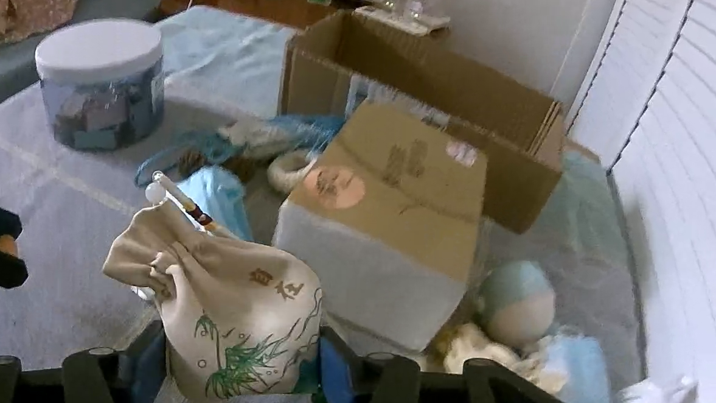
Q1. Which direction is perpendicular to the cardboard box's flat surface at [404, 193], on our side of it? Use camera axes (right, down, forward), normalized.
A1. (0.27, -0.72, -0.64)

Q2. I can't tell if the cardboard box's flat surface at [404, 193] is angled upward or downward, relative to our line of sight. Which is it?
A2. Upward

